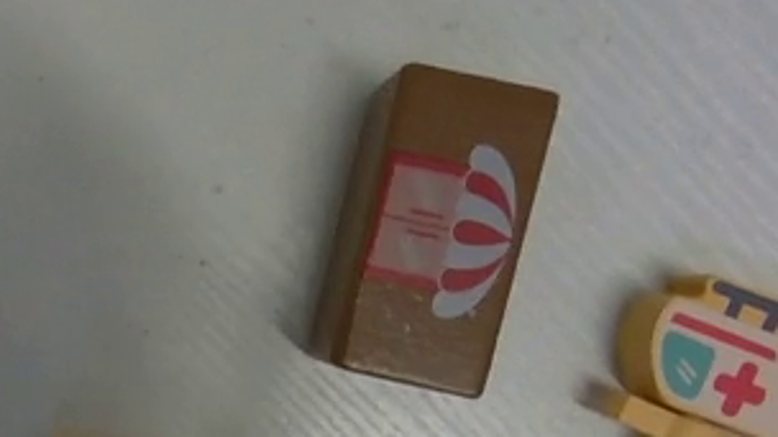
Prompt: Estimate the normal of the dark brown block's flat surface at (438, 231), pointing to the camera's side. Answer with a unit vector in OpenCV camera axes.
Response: (0.24, -0.07, -0.97)

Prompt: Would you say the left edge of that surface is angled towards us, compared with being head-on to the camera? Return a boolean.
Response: True

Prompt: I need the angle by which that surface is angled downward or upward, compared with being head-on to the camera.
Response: Upward by 4°

